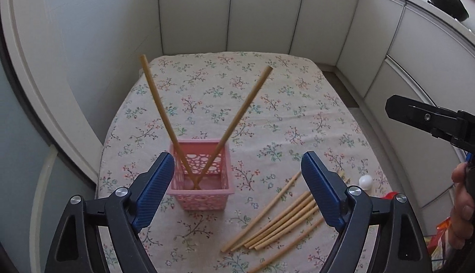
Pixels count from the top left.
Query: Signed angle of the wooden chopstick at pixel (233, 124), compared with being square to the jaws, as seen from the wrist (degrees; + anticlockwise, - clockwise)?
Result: -31
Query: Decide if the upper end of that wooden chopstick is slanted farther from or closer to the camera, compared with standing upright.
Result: farther
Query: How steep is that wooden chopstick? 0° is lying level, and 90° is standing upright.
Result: 51°
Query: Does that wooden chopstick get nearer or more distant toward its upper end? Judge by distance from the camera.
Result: nearer
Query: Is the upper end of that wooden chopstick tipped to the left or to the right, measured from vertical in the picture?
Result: right
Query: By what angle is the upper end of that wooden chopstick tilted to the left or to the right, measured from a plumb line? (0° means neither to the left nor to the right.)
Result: right by 28°
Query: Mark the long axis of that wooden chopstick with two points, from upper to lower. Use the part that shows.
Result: (270, 66) and (196, 182)
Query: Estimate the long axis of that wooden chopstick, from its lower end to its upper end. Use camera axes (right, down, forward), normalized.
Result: (0.52, -0.80, -0.31)
